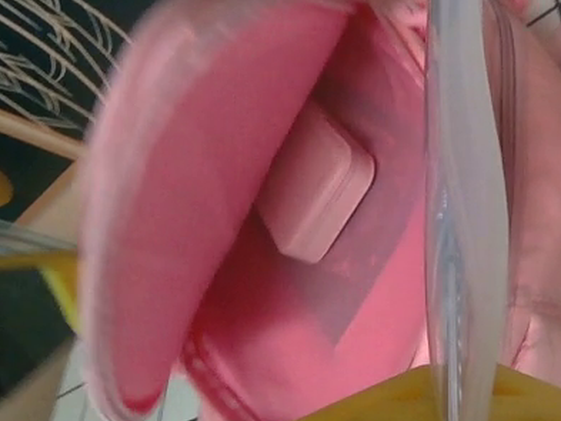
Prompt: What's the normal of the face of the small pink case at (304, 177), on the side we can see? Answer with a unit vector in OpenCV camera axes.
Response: [-0.67, -0.10, -0.73]

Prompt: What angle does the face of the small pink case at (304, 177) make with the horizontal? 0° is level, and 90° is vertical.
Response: 22°

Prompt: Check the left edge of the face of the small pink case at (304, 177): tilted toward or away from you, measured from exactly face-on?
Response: Away

